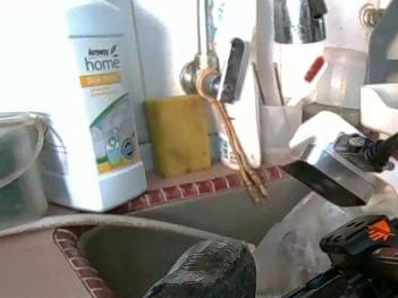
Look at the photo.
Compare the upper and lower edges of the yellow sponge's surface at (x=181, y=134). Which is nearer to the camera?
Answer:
The upper edge
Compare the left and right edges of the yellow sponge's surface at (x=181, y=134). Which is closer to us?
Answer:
The left edge
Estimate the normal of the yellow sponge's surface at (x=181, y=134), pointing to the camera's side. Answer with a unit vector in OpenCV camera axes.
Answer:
[0.44, 0.15, -0.89]
